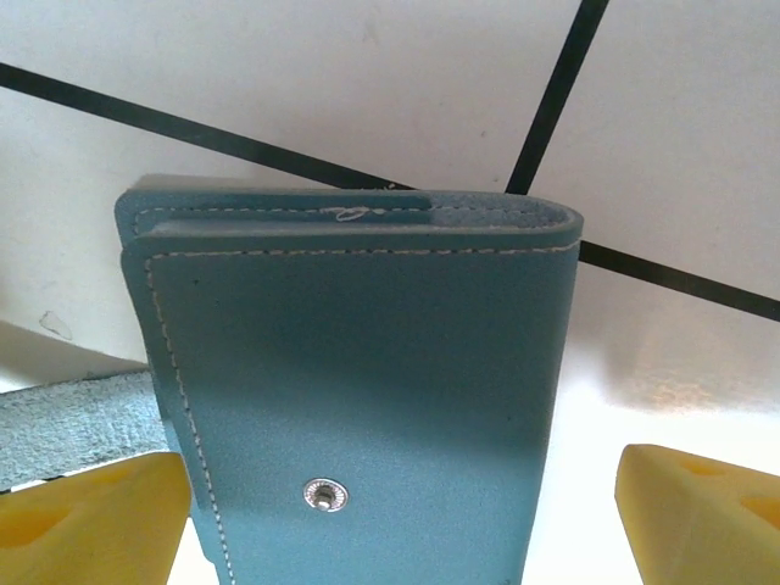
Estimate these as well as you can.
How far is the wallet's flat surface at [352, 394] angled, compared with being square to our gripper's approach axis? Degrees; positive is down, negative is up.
-1
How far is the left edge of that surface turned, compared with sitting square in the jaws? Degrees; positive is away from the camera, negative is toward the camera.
0
